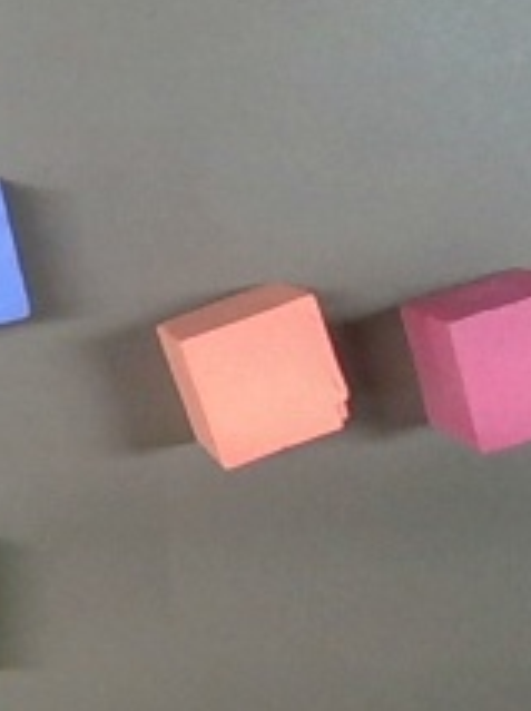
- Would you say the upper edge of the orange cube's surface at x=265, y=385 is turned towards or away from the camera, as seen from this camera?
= towards
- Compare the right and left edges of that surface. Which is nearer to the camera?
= left
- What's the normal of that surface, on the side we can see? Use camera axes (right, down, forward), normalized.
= [0.23, 0.14, -0.96]
